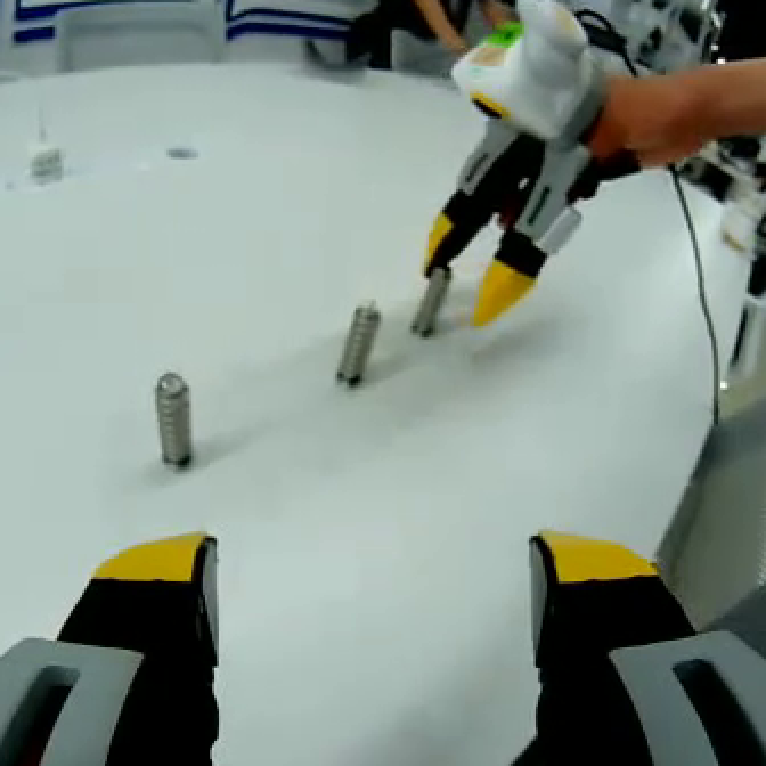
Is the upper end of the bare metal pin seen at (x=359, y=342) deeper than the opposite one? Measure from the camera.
no
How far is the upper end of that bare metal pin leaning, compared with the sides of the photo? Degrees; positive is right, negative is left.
17
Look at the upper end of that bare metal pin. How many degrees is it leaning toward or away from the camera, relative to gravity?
1 degree away from the camera
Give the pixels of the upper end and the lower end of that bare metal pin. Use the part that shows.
(x=372, y=301) and (x=347, y=383)
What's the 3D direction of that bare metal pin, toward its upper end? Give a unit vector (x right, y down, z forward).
x=0.26, y=-0.70, z=-0.67
